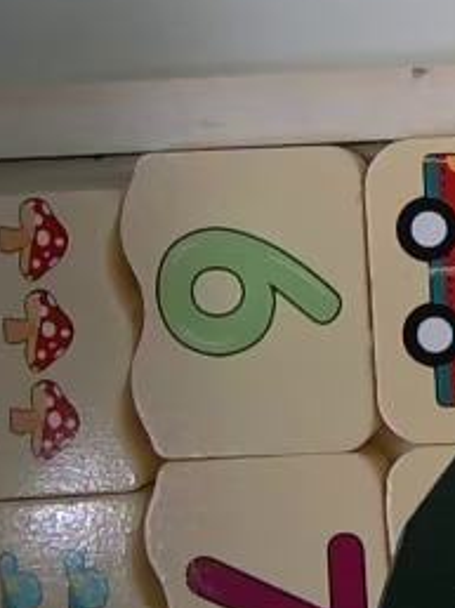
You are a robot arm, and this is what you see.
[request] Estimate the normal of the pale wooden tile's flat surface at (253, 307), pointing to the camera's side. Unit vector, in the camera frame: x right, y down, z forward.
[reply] (-0.42, 0.07, -0.90)
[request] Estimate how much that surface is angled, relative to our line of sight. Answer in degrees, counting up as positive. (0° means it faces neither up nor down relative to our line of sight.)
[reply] -5
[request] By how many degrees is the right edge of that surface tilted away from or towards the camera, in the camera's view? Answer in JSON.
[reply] {"direction": "towards", "degrees": 24}
